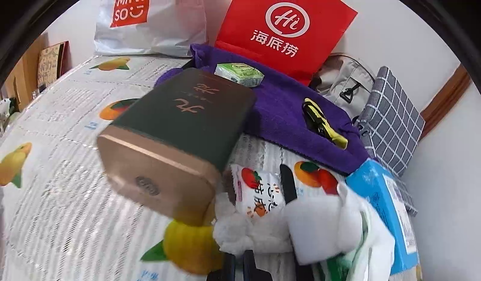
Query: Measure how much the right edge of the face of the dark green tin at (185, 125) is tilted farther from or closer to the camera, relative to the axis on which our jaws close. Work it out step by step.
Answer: Normal (right, down, forward): (0.36, -0.69, -0.62)
Line between the fingertips: (1.00, 0.01, 0.03)
Result: Farther from the camera by 20 degrees.
